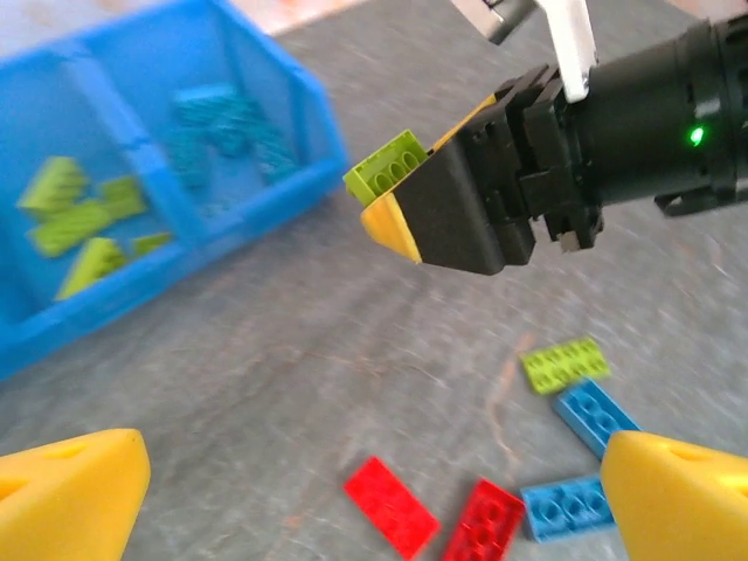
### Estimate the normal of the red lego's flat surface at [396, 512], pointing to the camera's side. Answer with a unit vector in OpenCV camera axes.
[0.01, -0.50, -0.87]

